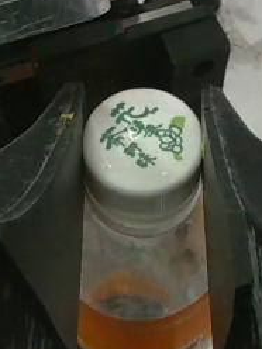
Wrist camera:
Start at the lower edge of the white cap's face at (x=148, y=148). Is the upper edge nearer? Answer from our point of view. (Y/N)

N

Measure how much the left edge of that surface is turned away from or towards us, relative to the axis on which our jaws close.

3° towards

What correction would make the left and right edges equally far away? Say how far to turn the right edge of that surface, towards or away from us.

0°

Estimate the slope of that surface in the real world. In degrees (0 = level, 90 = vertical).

28°

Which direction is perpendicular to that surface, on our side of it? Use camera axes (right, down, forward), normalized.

x=-0.02, y=-0.40, z=-0.91

